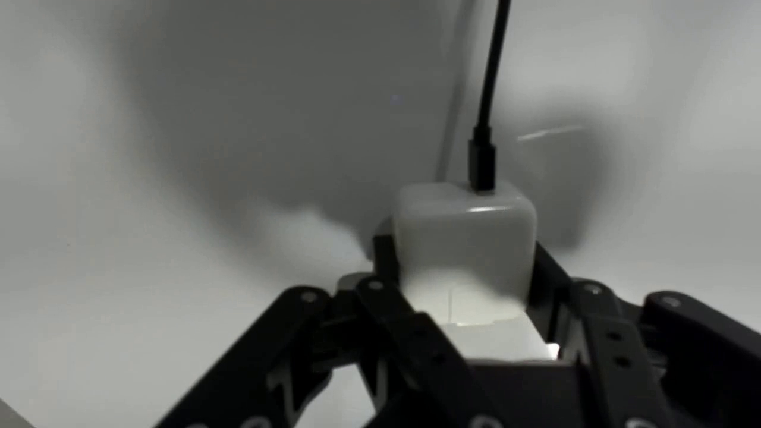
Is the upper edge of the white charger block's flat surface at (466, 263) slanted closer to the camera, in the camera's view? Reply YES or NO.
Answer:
YES
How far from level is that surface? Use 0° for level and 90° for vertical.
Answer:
8 degrees
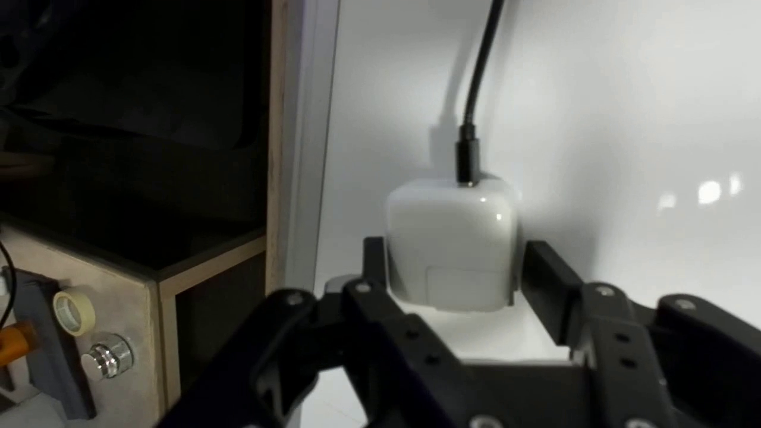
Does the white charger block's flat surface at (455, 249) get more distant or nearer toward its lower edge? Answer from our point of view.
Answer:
more distant
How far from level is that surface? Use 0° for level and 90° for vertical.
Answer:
11 degrees
